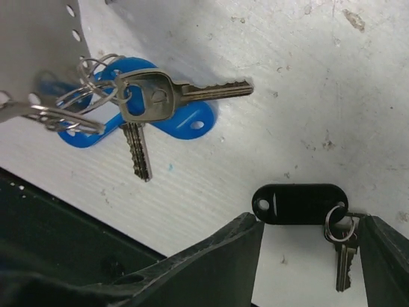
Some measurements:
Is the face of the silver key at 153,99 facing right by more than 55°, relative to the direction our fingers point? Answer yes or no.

No

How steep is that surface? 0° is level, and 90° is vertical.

42°

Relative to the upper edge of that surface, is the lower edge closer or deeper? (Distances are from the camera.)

Deeper

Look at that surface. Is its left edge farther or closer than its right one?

Closer

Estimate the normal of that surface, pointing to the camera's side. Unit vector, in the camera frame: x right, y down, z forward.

x=0.31, y=0.60, z=-0.74

